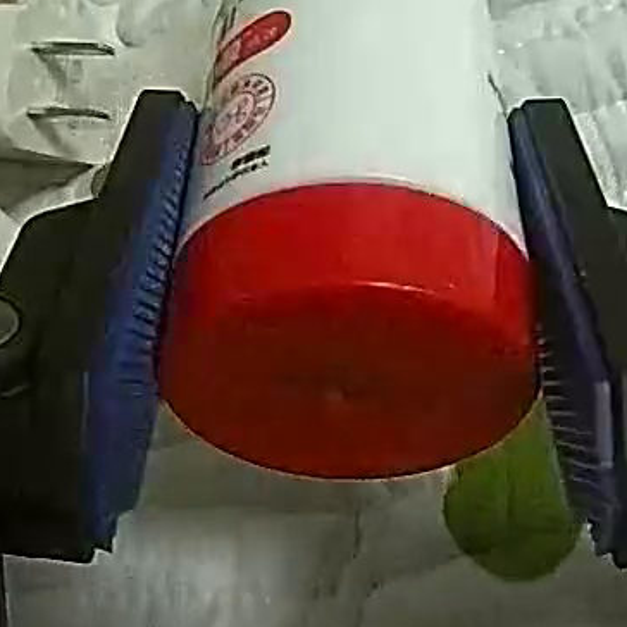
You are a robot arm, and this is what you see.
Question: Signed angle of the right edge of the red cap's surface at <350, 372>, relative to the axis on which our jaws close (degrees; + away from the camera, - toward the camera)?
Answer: -1

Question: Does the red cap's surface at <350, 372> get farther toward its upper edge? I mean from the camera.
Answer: no

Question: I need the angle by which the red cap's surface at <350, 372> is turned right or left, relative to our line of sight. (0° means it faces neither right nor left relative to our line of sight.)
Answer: 3° left

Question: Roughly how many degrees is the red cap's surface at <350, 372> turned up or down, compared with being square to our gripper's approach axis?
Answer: 11° down

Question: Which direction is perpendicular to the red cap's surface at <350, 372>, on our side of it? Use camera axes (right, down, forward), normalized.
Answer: (-0.05, 0.77, -0.63)

